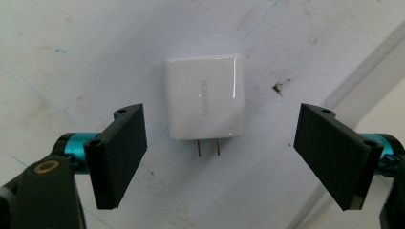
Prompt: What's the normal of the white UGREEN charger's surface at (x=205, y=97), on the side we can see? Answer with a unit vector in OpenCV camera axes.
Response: [-0.04, 0.13, -0.99]

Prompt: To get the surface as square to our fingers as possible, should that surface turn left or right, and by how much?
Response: turn it right by 3 degrees

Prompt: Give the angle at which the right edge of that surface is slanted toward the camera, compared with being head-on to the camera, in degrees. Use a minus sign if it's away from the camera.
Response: 2

